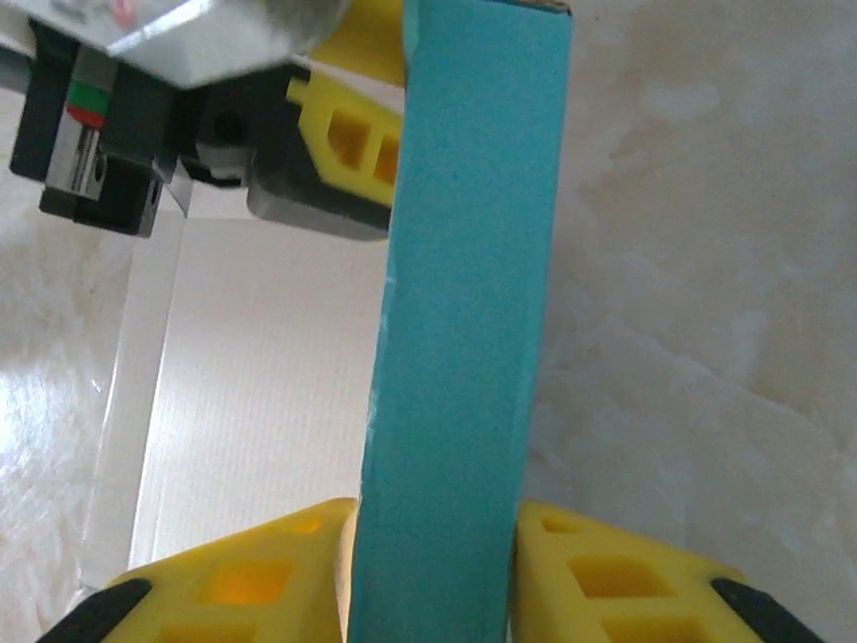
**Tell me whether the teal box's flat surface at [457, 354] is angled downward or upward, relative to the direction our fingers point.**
up

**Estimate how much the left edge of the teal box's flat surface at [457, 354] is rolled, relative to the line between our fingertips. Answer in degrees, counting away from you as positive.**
-2

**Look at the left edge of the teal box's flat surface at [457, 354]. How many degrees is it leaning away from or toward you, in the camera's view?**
toward by 6°

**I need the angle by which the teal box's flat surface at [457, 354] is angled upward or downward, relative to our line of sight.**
up by 1°

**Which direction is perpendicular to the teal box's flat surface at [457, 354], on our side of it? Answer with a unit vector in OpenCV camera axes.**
(0.04, -0.09, -1.00)

